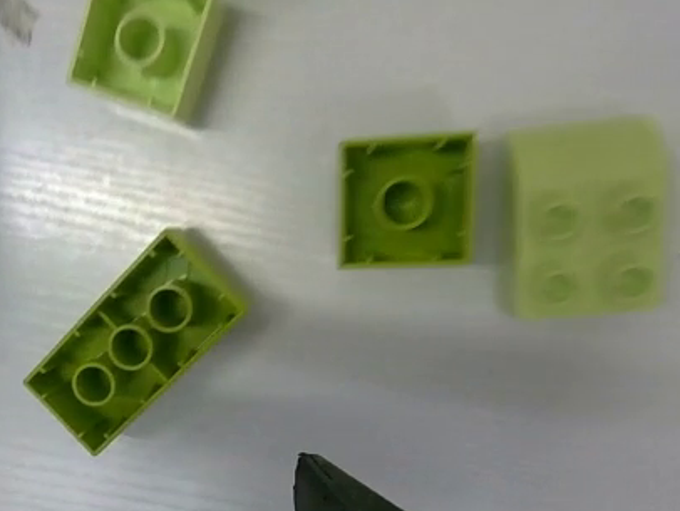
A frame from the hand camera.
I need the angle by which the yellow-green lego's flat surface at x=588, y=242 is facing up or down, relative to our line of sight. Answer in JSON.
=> {"direction": "down", "degrees": 4}
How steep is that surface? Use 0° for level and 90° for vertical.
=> 2°
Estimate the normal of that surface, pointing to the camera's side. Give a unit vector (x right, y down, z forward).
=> [0.00, 0.07, -1.00]
